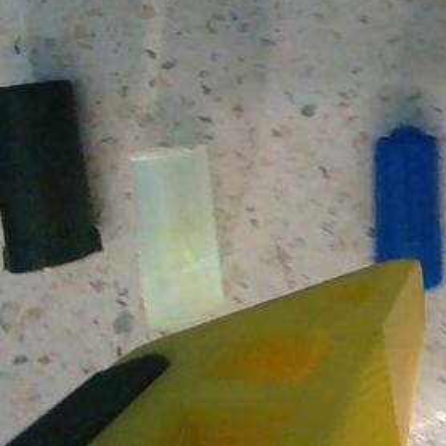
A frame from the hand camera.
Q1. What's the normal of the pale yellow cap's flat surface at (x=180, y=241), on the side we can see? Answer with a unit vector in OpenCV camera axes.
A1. (-0.29, 0.26, -0.92)

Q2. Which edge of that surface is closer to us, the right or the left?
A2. The right edge

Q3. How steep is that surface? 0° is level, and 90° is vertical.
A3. 0 degrees

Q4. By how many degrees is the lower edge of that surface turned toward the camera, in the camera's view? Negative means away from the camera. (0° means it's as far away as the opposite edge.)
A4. -18

